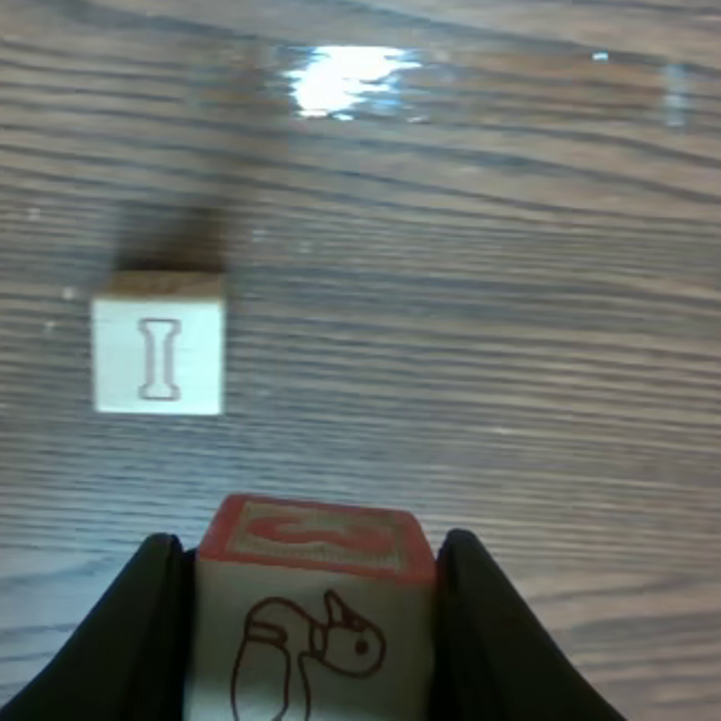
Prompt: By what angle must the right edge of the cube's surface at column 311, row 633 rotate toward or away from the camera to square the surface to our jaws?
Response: Turn it away from the camera by 1 deg.

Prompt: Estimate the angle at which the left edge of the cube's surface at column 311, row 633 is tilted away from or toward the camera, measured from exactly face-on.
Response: Toward by 1 deg.

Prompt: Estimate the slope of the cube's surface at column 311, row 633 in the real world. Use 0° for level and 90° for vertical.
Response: 20 deg.

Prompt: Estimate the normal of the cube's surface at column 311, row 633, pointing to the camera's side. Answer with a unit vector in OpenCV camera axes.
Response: [0.09, -0.04, -1.00]

